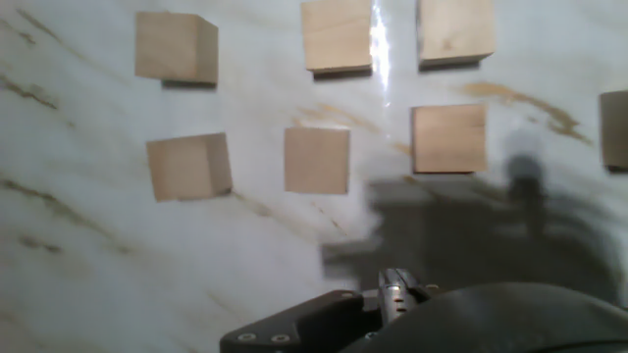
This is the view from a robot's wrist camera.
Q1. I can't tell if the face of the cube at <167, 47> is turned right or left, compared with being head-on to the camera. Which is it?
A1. Left

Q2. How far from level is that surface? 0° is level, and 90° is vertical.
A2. 2 deg

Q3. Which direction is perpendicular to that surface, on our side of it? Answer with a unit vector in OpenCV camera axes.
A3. (-0.12, 0.14, -0.98)

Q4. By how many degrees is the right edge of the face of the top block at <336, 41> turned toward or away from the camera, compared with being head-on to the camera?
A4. Toward by 6 deg

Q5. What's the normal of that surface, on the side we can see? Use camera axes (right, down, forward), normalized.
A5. (-0.15, 0.13, -0.98)

